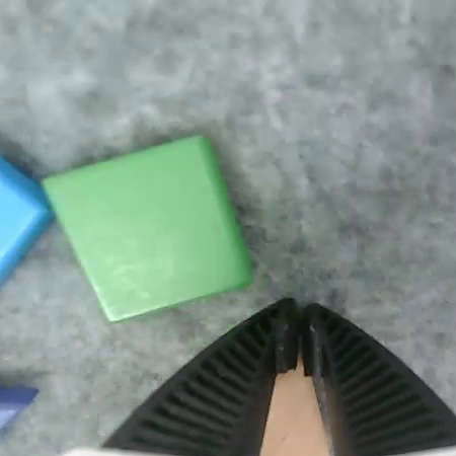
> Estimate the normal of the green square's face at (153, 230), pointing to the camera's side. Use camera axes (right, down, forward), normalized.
x=-0.13, y=0.23, z=-0.96
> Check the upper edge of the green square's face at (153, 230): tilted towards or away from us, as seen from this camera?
Towards.
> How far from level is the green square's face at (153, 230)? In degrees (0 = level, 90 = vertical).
1°.
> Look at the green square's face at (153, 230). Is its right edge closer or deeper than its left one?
Closer.
